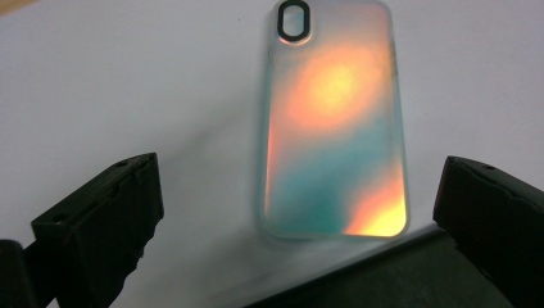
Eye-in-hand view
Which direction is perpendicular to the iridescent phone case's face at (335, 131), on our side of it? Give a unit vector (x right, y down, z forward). (-0.01, -0.28, -0.96)
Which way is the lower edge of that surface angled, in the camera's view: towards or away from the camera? Towards.
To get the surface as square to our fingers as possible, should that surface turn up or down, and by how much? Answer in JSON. {"turn": "down", "degrees": 34}
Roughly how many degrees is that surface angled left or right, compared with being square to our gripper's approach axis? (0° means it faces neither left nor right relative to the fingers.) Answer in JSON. {"direction": "left", "degrees": 1}
